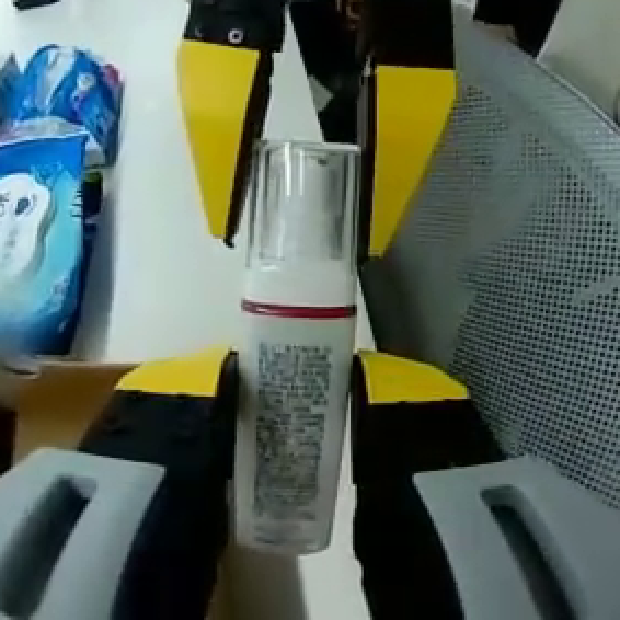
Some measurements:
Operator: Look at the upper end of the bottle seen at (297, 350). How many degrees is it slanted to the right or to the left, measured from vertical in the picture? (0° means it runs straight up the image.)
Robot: 2° to the right
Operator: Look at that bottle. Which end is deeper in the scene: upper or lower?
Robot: the lower end
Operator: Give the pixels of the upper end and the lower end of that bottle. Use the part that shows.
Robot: (305, 142) and (287, 553)
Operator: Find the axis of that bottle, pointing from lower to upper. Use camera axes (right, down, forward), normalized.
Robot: [0.04, -0.99, -0.11]
